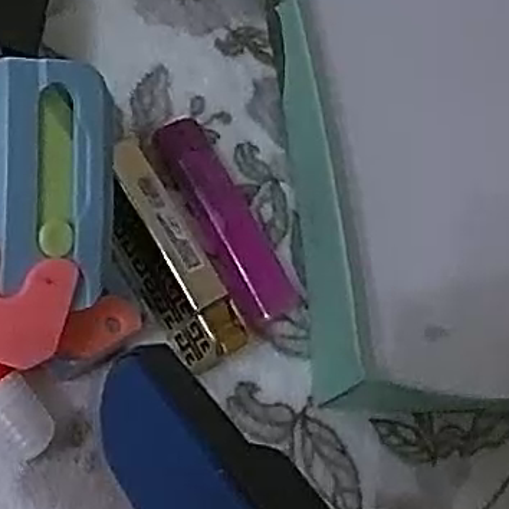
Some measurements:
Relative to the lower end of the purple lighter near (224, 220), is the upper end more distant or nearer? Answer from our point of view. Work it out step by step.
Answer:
Ends: upper (167, 123); lower (277, 319)
Axis, lower to upper (right, down, forward): (-0.51, -0.85, 0.12)
Result: more distant
